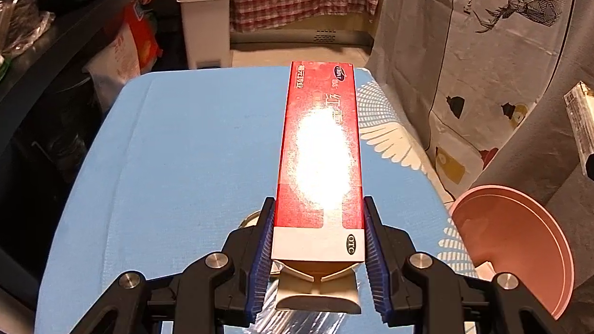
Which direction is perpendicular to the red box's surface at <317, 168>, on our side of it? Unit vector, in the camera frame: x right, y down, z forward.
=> x=-0.02, y=-0.47, z=-0.88
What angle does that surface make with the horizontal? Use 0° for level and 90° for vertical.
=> 15 deg
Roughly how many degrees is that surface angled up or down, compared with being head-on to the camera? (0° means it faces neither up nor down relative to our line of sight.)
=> Up by 28 deg
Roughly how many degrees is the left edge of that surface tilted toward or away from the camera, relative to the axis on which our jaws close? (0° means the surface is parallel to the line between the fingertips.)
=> Toward by 2 deg
